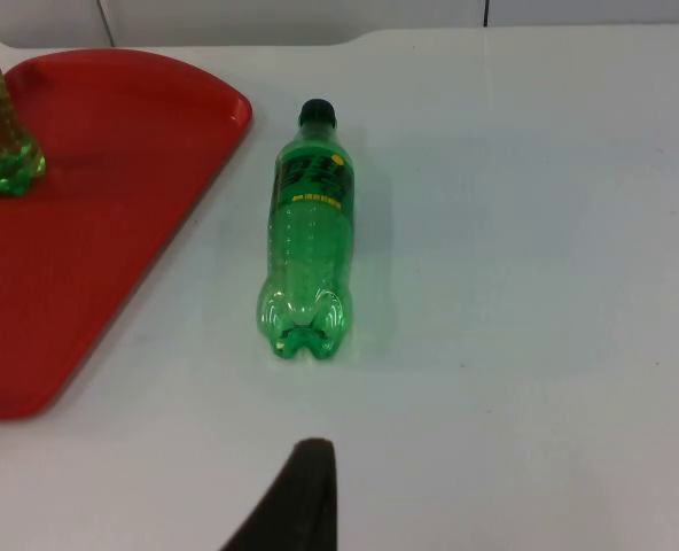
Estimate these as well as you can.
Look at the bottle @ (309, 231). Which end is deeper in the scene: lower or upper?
The upper end
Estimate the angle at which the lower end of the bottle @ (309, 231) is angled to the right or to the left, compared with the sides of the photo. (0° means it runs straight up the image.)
4 deg to the left
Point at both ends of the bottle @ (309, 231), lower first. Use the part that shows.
(299, 358) and (319, 99)
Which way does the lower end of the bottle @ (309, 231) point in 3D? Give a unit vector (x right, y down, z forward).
(-0.04, 0.82, -0.57)
